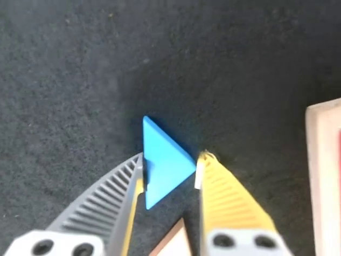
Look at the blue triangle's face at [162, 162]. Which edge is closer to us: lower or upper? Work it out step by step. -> Normal (right, down, forward): (-0.03, 0.43, -0.90)
Result: The upper edge
